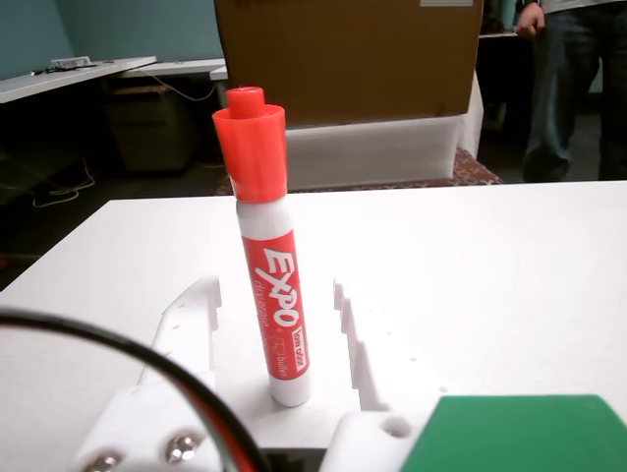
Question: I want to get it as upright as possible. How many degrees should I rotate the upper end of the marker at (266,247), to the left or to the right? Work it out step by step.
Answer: Ends: upper (232,89); lower (300,404)
Axis, lower to upper (right, down, forward): (-0.09, -0.82, -0.57)
Up: (-0.06, -0.83, -0.56)
Result: Turn it right by 2°

